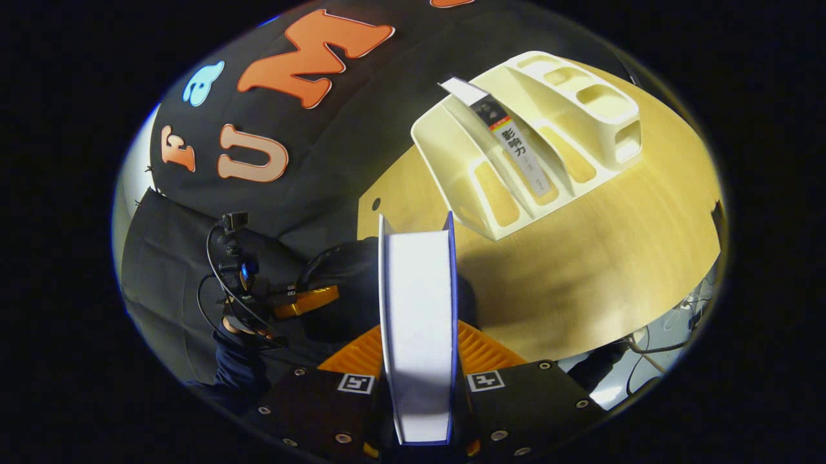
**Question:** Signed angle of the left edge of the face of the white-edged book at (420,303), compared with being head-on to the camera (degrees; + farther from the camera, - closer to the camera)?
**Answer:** 2

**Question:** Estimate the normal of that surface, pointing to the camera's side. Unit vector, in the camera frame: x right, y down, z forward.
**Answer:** [-0.07, -0.31, -0.95]

